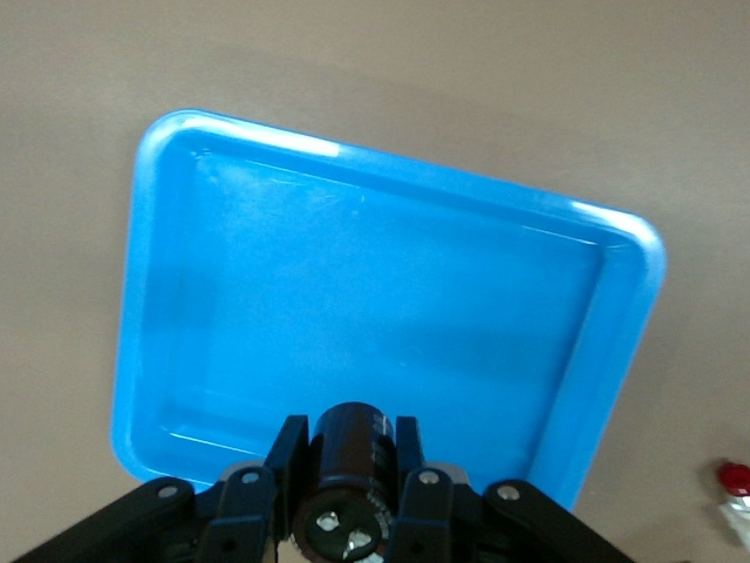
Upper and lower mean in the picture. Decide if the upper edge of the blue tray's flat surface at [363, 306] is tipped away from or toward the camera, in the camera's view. toward the camera
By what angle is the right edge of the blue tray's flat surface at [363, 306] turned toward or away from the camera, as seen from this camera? 3° toward the camera
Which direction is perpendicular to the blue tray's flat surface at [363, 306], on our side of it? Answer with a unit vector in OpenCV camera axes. (-0.03, 0.23, -0.97)
